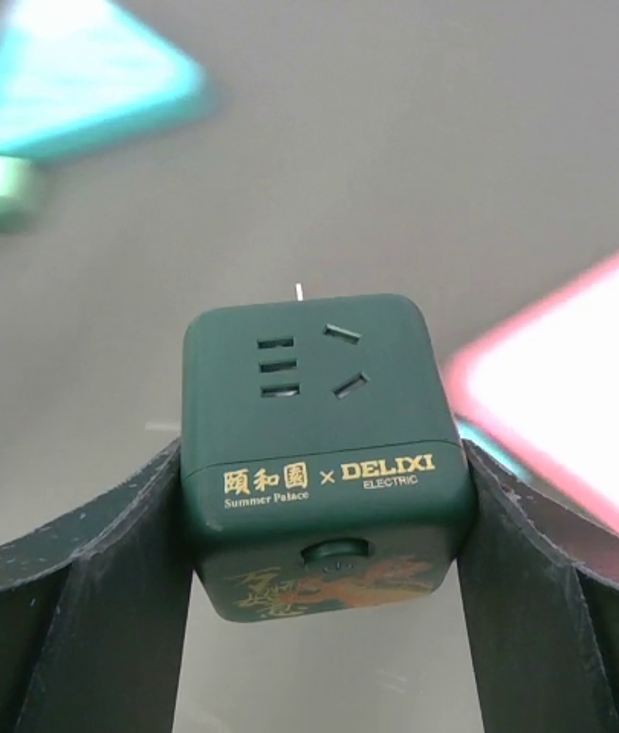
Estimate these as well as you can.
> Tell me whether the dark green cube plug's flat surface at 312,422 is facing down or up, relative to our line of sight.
Up
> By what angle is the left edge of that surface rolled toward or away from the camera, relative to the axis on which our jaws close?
Toward by 2 degrees
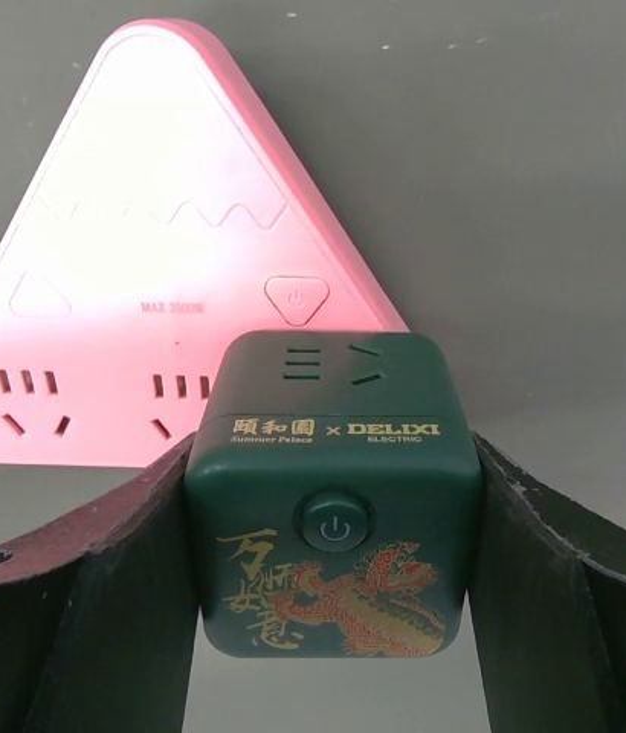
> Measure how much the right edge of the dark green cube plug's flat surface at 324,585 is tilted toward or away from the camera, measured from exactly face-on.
Away by 1 degree
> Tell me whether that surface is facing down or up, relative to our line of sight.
Down
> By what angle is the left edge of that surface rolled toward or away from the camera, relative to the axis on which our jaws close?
Toward by 2 degrees
